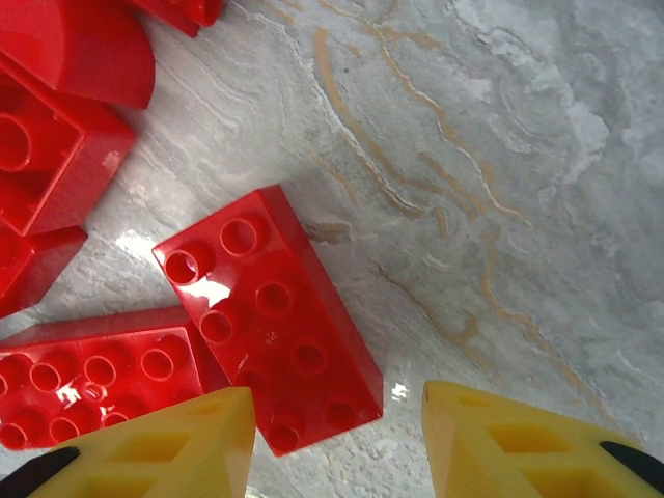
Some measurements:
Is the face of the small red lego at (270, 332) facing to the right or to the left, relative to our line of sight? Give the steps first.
Normal (right, down, forward): [-0.12, 0.19, -0.97]
Result: Left.
